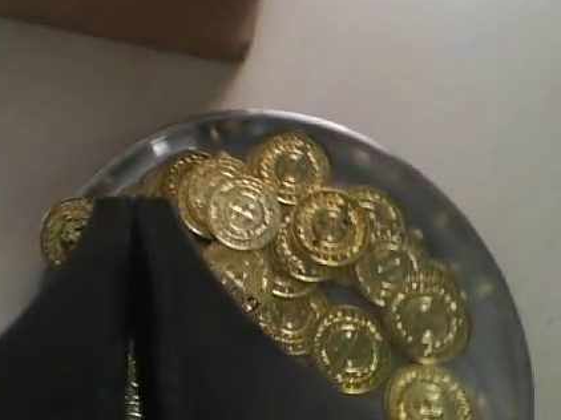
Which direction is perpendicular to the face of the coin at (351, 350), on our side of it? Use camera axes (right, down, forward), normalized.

(0.12, -0.24, -0.96)

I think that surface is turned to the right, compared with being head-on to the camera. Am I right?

yes

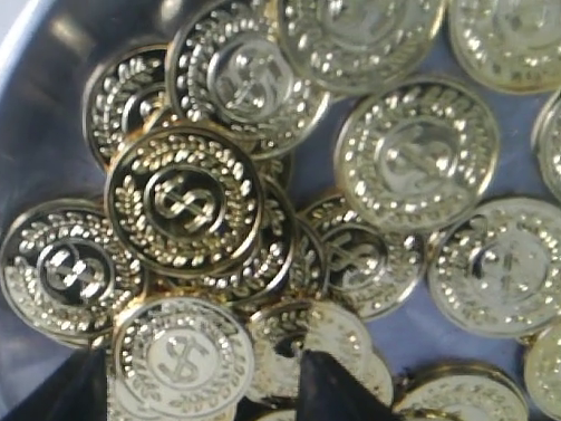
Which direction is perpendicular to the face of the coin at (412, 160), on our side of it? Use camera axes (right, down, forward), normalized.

(0.07, 0.27, -0.96)

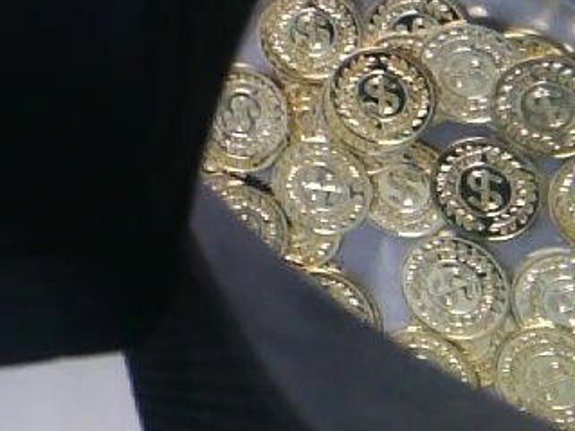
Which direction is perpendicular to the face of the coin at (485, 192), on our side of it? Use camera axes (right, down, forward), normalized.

(-0.17, 0.18, -0.97)

